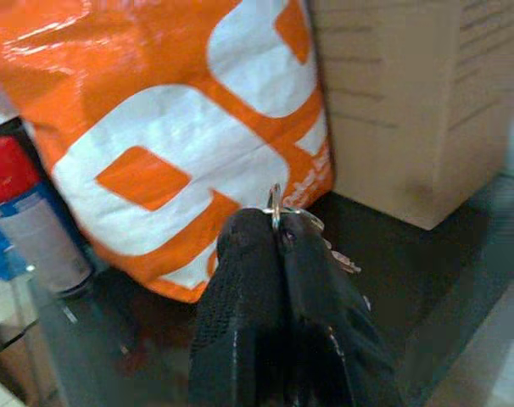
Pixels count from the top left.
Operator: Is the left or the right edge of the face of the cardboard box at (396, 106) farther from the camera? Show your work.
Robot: Normal (right, down, forward): (-0.76, 0.49, -0.42)
Result: The left edge
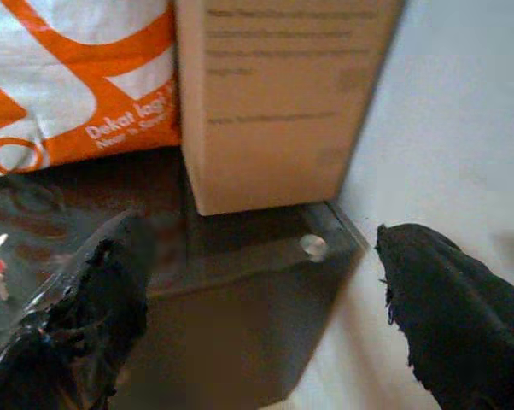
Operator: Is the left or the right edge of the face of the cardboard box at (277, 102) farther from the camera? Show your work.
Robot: Normal (right, down, forward): (0.27, 0.66, -0.70)
Result: The right edge
